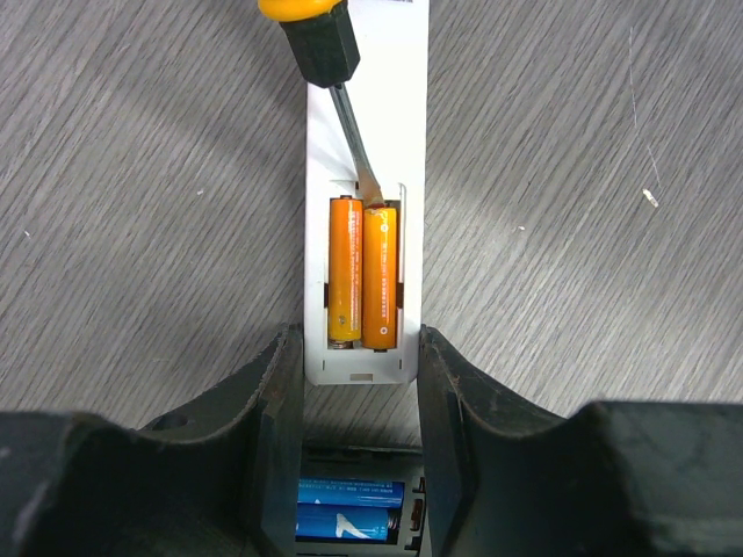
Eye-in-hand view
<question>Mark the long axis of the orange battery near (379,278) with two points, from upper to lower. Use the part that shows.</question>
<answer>(381,208) and (377,348)</answer>
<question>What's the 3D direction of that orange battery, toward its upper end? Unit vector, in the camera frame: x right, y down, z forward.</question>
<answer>(0.03, -1.00, -0.02)</answer>
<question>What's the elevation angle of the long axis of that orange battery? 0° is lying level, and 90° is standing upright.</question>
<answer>0 degrees</answer>
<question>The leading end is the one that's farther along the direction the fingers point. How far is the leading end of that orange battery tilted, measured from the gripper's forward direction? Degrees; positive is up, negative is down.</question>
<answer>41</answer>
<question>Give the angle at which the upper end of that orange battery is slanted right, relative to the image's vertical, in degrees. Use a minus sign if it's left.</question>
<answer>2</answer>
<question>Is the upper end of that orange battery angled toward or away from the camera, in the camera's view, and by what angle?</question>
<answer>1 degree toward</answer>
